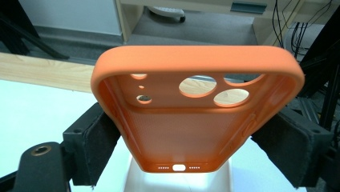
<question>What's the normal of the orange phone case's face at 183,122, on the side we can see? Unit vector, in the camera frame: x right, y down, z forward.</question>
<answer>(0.00, 0.78, -0.63)</answer>
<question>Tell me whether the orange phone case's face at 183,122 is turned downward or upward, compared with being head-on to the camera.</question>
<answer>downward</answer>
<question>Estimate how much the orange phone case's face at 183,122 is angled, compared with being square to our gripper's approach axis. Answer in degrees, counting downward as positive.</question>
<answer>33</answer>
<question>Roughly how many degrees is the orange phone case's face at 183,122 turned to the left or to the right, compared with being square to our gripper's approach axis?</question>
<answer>0°</answer>
